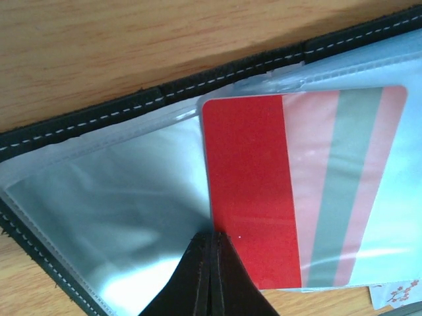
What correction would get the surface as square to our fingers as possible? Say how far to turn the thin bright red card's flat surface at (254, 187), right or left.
turn it 5° left
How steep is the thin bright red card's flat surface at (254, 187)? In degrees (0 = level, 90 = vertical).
9°
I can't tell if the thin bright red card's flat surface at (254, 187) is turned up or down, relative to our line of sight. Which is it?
down
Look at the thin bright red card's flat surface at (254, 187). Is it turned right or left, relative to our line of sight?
right
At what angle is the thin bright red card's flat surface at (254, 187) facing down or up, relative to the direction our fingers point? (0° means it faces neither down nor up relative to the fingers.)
0°
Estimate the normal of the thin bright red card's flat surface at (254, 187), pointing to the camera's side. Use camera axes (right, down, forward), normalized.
(0.08, 0.43, -0.90)
